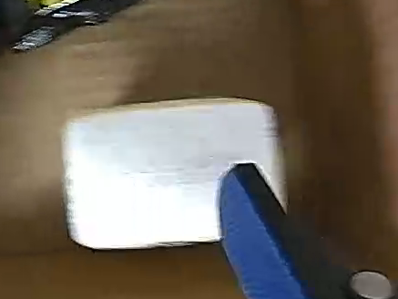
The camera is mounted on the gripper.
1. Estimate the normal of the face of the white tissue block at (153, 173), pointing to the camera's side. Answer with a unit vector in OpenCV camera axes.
(0.10, 0.08, -0.99)
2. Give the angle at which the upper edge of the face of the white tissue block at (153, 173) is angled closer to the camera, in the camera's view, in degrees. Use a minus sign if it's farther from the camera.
7
